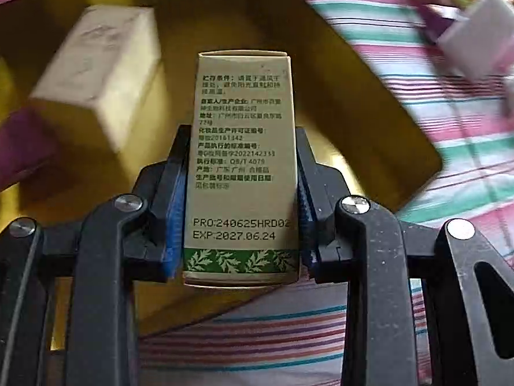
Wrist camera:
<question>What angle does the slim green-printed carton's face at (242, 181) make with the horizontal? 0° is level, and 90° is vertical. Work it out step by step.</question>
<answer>Normal (right, down, forward): (0.06, -0.19, -0.98)
Up: (0.10, -0.38, -0.92)
Result: 12 deg</answer>
